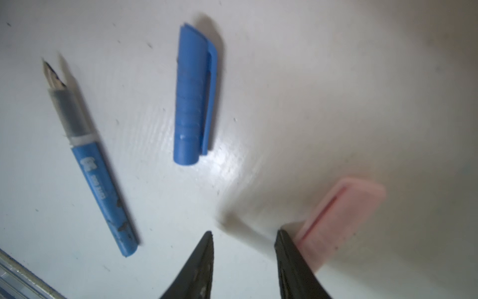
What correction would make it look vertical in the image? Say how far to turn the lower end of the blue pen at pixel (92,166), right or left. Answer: turn it 23° left
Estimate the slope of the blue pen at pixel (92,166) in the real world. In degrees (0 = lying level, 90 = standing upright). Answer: 1°
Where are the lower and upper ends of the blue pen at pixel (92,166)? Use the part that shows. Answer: (130,254) and (47,60)
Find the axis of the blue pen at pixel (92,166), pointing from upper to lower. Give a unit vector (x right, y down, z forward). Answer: x=0.22, y=0.94, z=0.25
